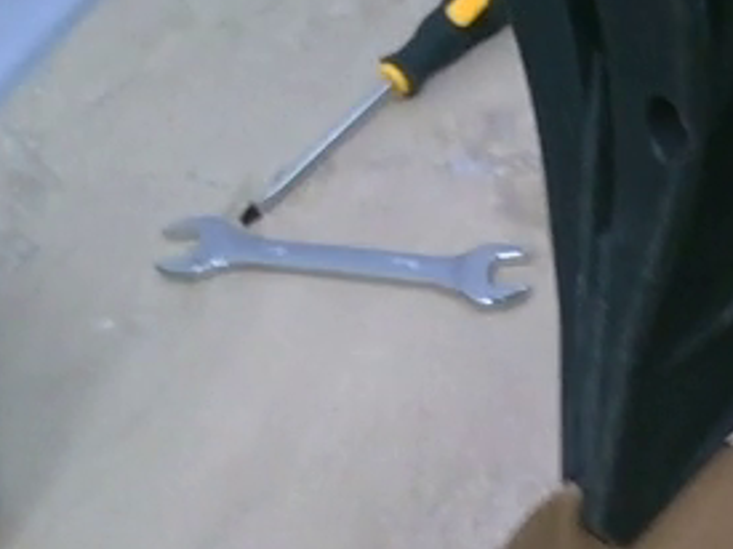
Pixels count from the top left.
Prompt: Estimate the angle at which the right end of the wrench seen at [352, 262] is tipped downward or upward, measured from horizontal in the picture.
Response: 7 deg downward.

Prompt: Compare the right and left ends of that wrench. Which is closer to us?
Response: The right end.

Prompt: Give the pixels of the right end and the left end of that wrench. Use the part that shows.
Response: [529, 283] and [159, 239]

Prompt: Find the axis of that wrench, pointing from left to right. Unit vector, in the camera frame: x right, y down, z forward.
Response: (0.89, 0.09, -0.45)

